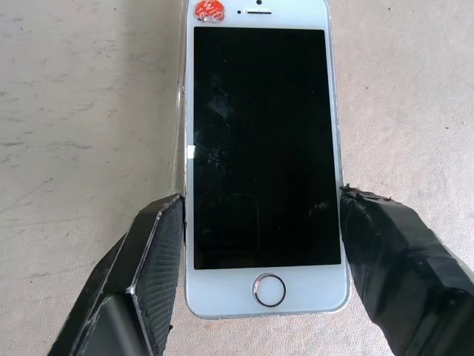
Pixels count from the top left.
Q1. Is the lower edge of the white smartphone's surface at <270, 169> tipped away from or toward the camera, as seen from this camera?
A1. Toward the camera.

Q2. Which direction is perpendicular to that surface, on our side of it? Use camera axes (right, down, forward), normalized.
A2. x=0.04, y=-0.17, z=-0.98

